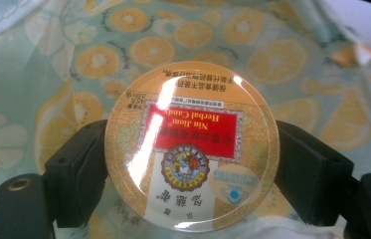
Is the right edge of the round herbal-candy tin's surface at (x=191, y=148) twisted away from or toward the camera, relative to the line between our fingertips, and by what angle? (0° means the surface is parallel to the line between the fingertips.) toward the camera by 3°
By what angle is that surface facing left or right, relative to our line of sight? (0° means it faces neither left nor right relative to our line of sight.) right by 4°
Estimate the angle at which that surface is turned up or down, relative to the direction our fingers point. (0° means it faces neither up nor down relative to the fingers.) up by 31°
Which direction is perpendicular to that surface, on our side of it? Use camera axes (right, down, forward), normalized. [0.03, -0.24, -0.97]
